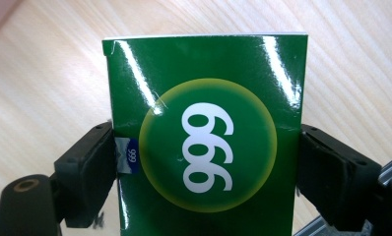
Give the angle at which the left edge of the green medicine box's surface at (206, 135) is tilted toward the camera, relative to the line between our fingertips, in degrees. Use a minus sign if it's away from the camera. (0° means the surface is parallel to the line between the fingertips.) -2
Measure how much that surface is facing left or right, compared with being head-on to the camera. right by 5 degrees
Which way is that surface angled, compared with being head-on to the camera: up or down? down
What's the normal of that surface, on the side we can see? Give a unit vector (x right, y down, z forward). x=0.03, y=0.20, z=-0.98
